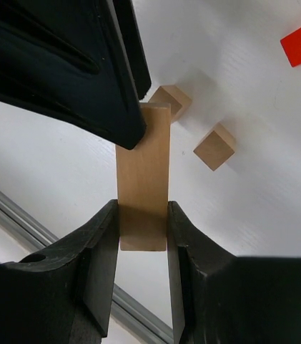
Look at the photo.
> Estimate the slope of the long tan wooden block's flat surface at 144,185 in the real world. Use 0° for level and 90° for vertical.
15 degrees
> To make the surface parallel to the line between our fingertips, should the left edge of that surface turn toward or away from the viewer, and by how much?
turn it toward the viewer by 2 degrees
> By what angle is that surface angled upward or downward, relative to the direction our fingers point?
up by 31 degrees
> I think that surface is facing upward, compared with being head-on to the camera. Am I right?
no
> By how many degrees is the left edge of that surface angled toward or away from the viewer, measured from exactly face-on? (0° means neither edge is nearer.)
away by 4 degrees
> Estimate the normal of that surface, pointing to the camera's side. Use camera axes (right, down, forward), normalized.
x=-0.05, y=0.33, z=-0.94
